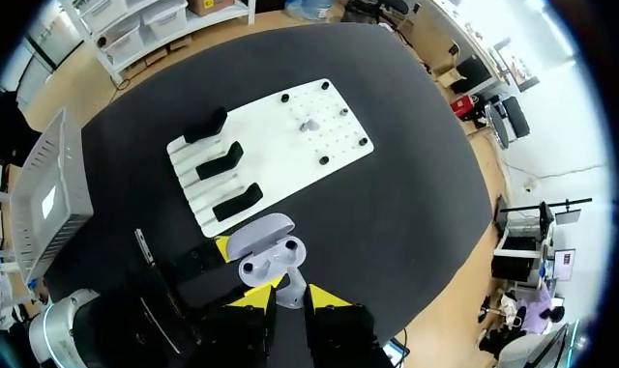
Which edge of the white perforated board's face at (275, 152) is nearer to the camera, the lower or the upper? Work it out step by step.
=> Normal (right, down, forward): x=0.26, y=-0.19, z=-0.95
Result: The lower edge
